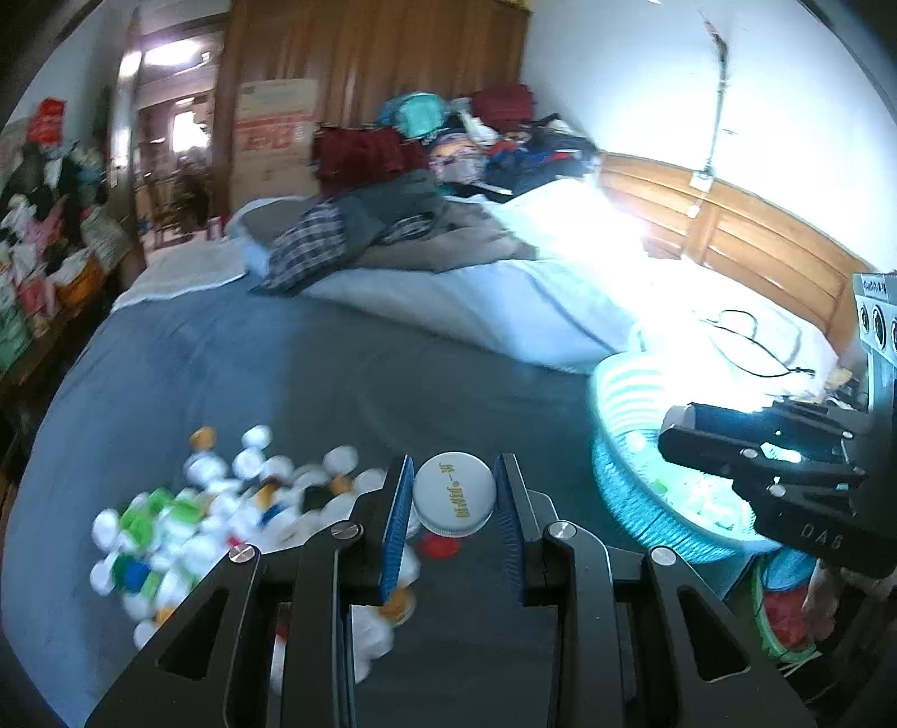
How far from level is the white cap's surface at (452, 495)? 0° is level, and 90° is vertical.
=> 20°
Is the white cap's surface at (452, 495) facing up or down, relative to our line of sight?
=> up
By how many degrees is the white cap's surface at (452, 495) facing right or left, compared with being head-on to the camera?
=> left by 1°
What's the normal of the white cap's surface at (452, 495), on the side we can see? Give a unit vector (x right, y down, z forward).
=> [-0.02, -0.65, -0.76]
